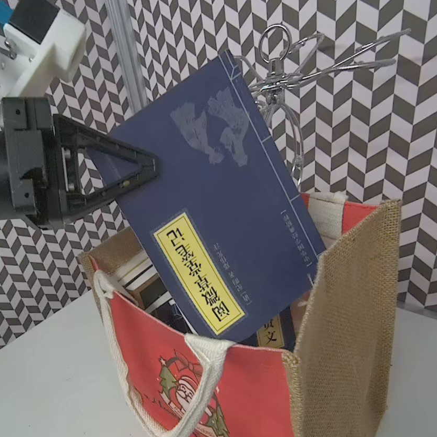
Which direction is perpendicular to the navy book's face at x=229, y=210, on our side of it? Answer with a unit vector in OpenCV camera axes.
[0.39, -0.09, -0.92]
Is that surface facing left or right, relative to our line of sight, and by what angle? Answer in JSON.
{"direction": "right", "degrees": 24}
